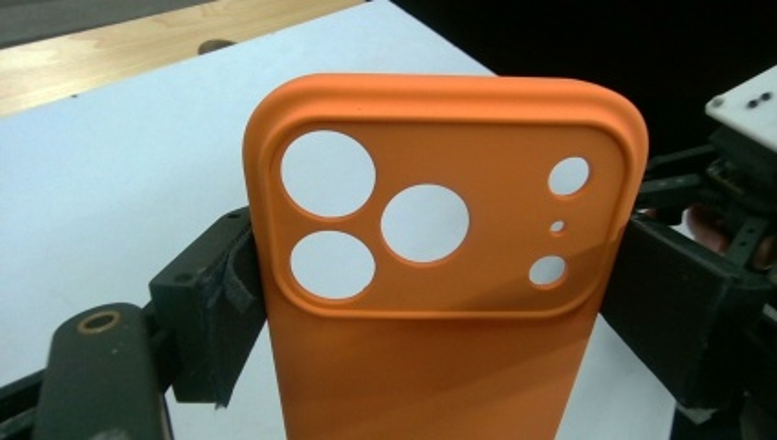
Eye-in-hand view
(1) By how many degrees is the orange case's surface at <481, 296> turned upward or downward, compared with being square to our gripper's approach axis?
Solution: 7° down.
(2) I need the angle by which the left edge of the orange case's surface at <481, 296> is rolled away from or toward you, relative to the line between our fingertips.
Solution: 1° toward.
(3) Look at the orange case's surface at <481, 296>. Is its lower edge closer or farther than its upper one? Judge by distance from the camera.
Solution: Farther.
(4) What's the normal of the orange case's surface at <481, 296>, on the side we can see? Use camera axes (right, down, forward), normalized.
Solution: (0.01, 0.41, -0.91)
